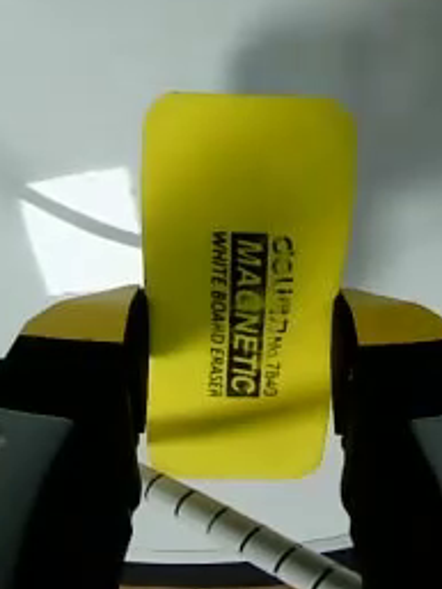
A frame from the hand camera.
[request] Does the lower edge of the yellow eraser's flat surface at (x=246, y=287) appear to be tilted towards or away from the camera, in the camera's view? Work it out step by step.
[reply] Normal (right, down, forward): (-0.02, 0.39, -0.92)
Result: Away.
